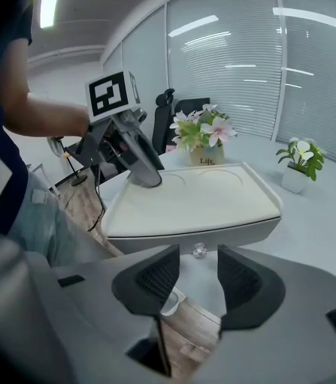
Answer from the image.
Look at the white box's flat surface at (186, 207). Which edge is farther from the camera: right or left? Left.
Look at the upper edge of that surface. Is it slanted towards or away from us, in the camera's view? Away.
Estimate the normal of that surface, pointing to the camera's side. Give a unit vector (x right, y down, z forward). [-0.20, -0.76, -0.61]
